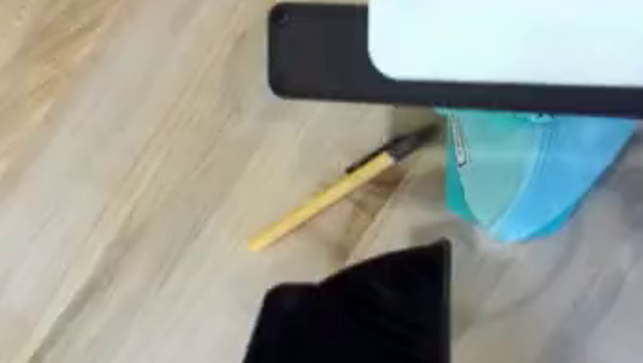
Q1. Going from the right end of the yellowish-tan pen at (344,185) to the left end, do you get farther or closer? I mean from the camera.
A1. Farther.

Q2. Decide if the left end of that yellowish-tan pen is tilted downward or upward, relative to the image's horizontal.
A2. Down.

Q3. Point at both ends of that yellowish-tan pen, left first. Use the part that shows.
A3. (249,250) and (435,123)

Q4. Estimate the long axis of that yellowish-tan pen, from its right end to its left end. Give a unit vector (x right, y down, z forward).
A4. [-0.81, 0.56, 0.17]

